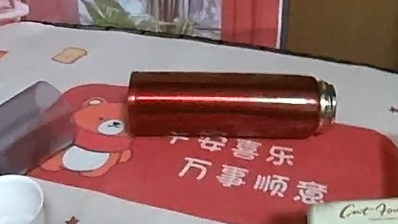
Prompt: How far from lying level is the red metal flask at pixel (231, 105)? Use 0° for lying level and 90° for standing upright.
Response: 0 deg

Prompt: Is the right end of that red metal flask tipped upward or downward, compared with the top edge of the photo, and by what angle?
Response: 2 deg down

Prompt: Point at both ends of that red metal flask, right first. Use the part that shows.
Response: (335, 110) and (126, 103)

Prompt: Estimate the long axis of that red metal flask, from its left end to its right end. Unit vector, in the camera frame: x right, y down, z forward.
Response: x=1.00, y=0.03, z=-0.04

